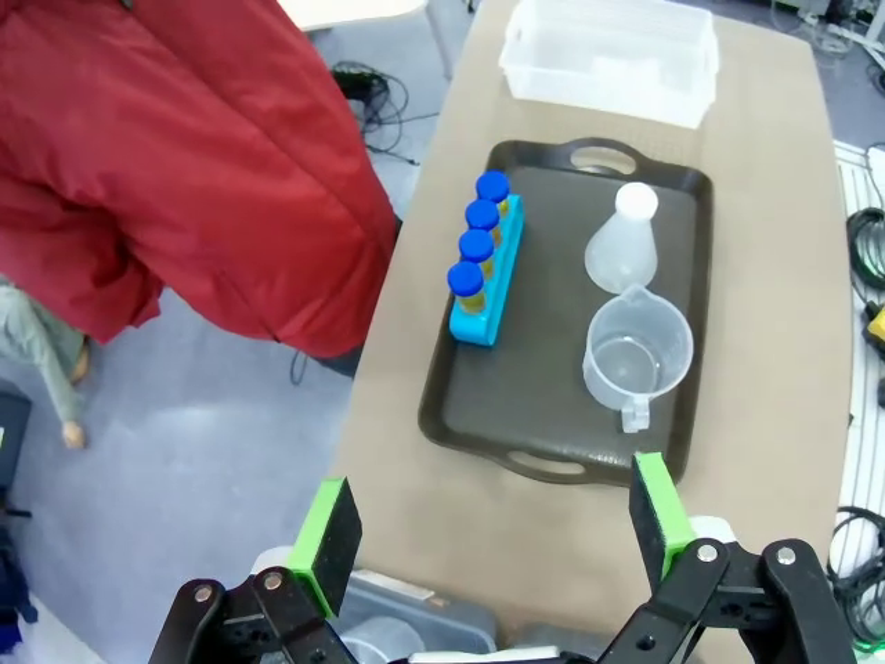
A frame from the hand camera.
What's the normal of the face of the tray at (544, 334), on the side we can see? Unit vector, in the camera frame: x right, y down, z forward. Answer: [-0.21, -0.30, -0.93]
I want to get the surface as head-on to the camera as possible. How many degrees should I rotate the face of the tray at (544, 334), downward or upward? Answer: turn it down by 17 degrees
